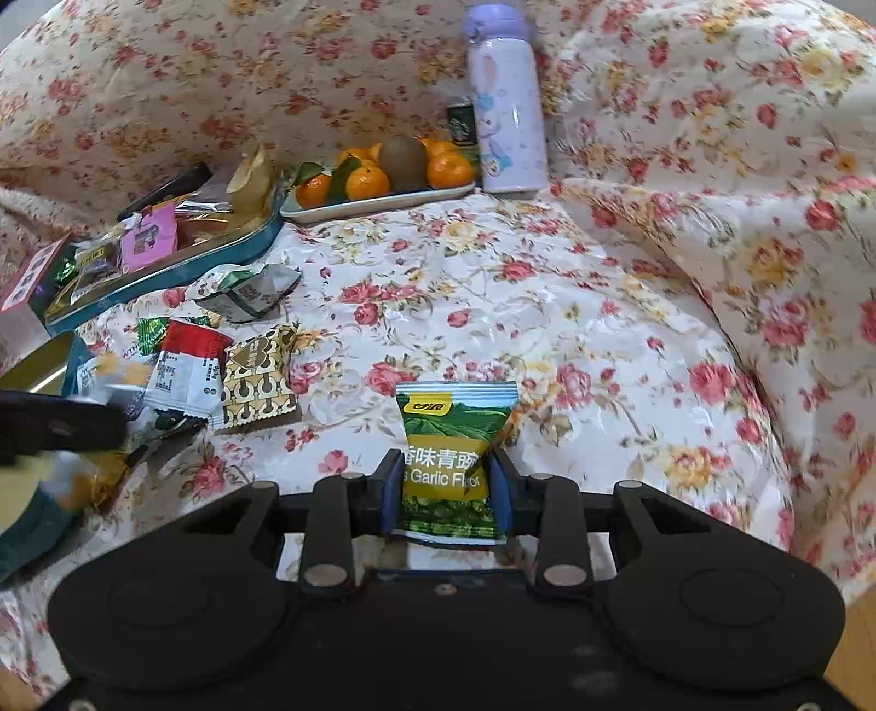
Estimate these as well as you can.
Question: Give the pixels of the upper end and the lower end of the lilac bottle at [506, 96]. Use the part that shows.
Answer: [495, 4] and [514, 191]

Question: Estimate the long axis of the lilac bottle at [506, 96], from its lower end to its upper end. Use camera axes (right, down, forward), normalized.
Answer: x=-0.10, y=-0.91, z=-0.40

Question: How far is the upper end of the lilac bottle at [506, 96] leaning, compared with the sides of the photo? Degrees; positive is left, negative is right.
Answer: 6

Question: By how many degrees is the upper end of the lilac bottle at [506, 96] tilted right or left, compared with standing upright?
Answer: 3° left.

